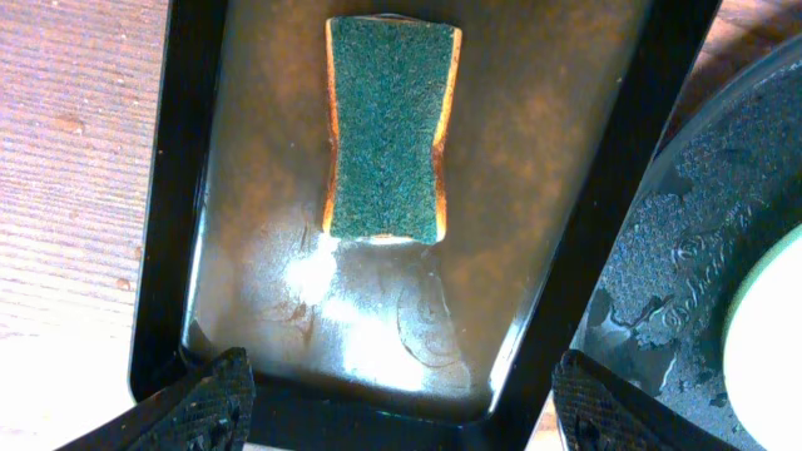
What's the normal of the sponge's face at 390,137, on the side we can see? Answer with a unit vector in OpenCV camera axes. (0.03, 0.28, -0.96)
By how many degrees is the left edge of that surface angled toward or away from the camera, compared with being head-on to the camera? 0°.
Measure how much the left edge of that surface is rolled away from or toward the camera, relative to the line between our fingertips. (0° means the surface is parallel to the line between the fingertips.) 2° toward.
